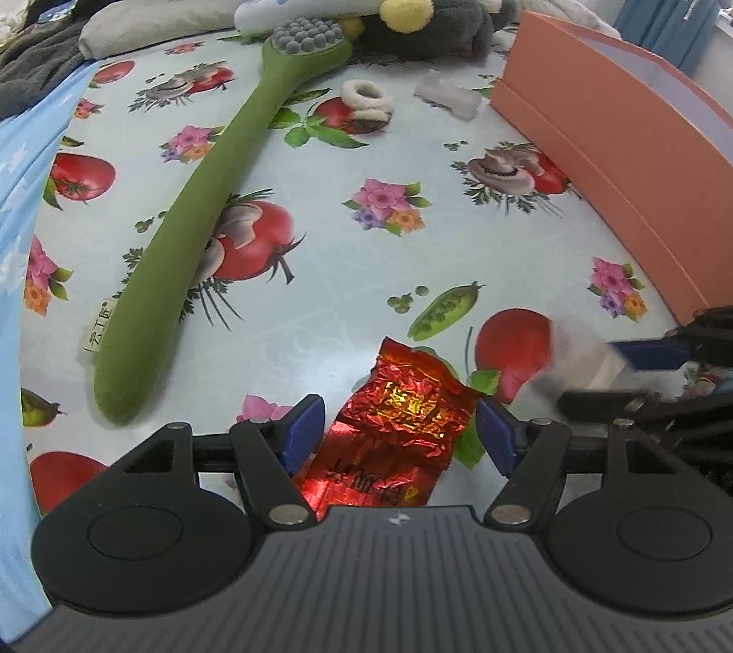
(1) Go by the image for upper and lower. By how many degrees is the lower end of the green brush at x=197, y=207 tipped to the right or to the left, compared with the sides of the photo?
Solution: 28° to the left
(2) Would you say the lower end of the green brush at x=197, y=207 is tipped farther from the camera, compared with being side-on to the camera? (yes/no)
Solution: no
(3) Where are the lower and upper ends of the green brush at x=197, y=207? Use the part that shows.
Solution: x=115, y=423 and x=330, y=19
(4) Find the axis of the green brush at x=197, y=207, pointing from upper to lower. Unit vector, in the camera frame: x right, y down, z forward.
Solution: [-0.10, 0.88, -0.47]
